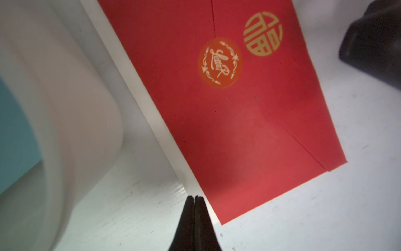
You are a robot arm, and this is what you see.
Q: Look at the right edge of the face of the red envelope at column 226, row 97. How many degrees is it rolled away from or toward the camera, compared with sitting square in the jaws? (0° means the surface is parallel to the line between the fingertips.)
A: away by 1°
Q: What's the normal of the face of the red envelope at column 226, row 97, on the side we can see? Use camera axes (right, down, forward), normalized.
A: (0.03, 0.20, -0.98)
